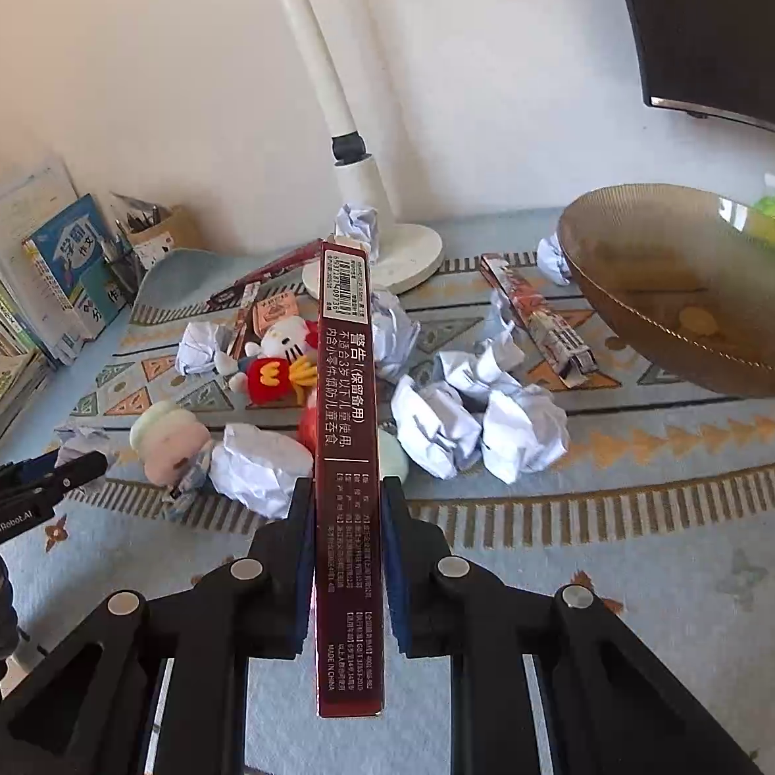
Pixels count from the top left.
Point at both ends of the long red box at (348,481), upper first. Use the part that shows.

(344,241) and (350,716)

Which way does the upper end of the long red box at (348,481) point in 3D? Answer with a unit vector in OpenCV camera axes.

(-0.05, -0.91, 0.41)

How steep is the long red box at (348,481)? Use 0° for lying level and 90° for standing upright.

21 degrees

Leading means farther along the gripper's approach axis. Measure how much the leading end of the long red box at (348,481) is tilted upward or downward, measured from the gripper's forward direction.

51 degrees upward

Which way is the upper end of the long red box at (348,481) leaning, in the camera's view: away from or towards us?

away from us

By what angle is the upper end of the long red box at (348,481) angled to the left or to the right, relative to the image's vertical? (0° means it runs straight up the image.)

1 degree to the left

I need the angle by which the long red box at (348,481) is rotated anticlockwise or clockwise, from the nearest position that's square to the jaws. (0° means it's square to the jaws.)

1 degree anticlockwise

